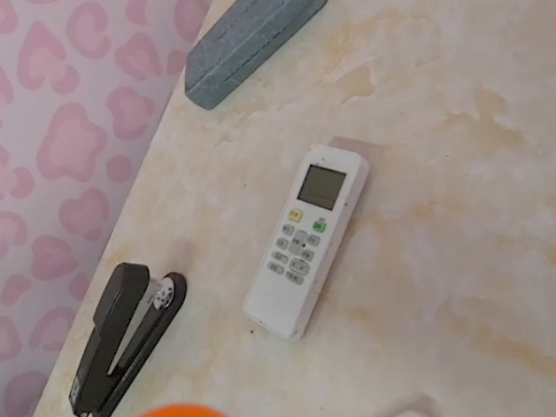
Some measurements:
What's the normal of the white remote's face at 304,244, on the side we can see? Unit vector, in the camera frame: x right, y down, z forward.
[-0.63, -0.34, -0.70]
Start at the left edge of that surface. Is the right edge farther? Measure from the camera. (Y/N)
N
